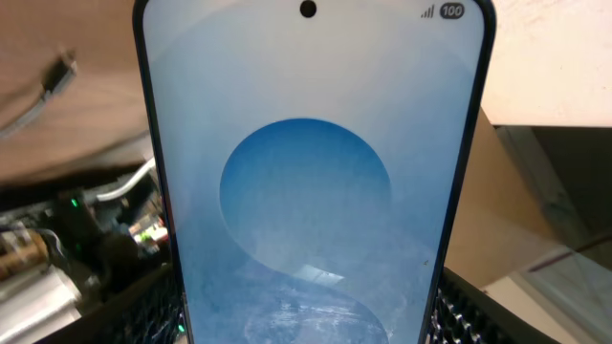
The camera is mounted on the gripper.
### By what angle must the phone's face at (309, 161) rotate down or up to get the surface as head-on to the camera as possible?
turn it 19 deg up

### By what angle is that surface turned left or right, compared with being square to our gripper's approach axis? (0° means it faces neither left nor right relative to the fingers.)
2 deg left

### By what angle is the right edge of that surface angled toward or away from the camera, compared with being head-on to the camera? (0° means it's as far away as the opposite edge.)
2 deg toward the camera

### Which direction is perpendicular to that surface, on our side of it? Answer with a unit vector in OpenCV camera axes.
x=-0.04, y=0.35, z=-0.94

